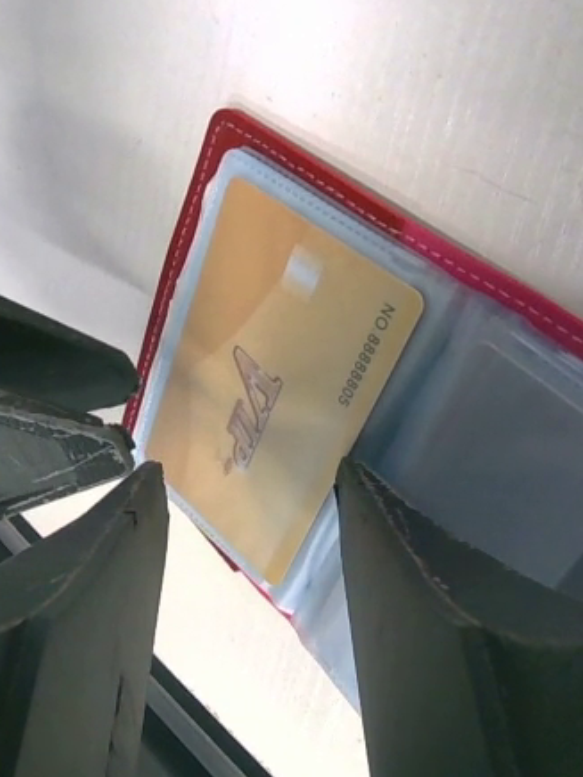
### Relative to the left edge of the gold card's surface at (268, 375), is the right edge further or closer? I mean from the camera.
Closer

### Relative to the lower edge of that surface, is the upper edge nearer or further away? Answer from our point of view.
Nearer

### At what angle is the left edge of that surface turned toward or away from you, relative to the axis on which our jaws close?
Away by 43 degrees

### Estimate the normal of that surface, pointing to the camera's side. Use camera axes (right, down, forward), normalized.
(-0.65, 0.15, -0.74)

